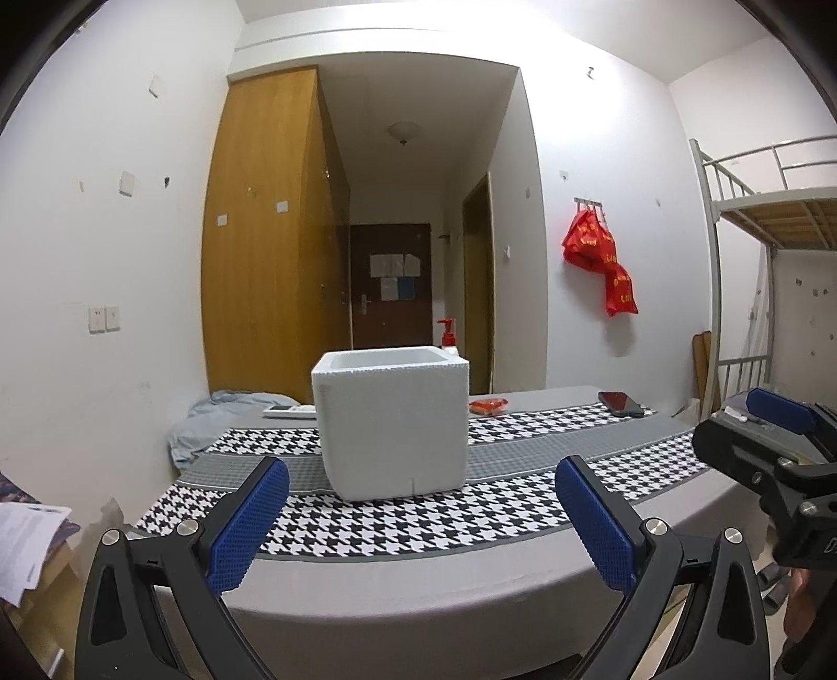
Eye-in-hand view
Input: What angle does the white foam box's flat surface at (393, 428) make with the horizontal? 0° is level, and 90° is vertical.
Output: 89 degrees
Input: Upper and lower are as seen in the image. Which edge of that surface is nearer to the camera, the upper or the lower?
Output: the upper edge
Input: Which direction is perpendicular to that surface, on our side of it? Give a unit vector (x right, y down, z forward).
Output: x=0.20, y=0.08, z=-0.98
